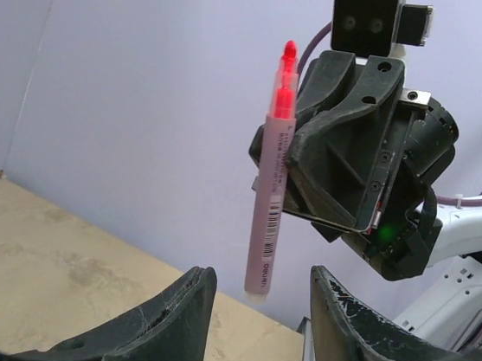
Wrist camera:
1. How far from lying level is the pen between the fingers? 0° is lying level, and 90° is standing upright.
71 degrees.
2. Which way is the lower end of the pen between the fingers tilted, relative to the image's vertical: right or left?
Left.
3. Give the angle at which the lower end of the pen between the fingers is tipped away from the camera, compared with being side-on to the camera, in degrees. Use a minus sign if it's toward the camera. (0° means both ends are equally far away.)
15
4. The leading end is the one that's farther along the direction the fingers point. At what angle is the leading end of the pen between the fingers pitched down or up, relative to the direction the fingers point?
61 degrees up.
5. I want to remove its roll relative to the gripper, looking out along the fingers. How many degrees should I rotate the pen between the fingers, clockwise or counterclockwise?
Turn it 9 degrees counterclockwise.
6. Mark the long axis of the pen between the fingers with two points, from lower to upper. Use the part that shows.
(256, 298) and (292, 41)
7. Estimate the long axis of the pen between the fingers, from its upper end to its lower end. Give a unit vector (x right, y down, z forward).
[-0.11, 0.96, 0.25]
